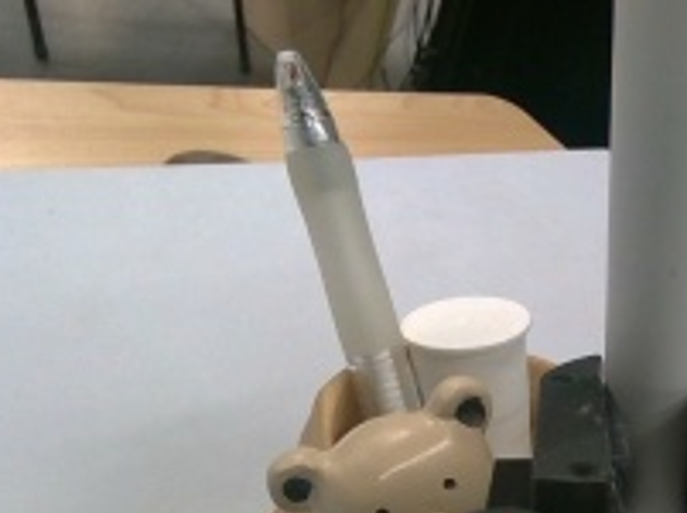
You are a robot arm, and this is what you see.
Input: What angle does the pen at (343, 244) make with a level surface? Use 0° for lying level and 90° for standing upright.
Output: 47 deg
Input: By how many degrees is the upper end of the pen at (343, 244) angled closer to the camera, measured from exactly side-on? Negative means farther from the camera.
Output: 1
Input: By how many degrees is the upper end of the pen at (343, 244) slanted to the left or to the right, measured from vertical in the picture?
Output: to the left by 17 deg
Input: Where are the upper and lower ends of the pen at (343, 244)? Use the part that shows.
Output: (286, 52) and (394, 414)
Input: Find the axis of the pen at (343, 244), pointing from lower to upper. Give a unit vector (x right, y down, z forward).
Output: x=-0.26, y=-0.96, z=-0.03
